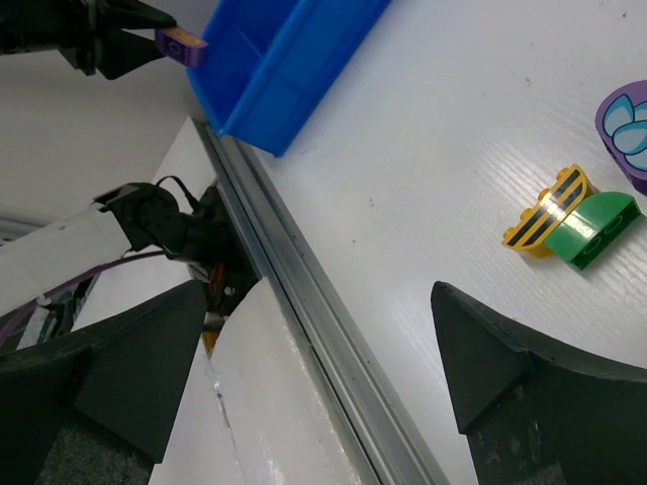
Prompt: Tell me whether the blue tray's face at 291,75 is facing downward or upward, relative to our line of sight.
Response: Down.

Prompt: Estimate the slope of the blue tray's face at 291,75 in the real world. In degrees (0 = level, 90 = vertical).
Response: 86 degrees.

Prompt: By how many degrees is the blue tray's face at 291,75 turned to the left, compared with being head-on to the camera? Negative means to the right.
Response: -26

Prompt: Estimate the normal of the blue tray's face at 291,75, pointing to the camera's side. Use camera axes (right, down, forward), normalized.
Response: (0.46, 0.69, -0.56)

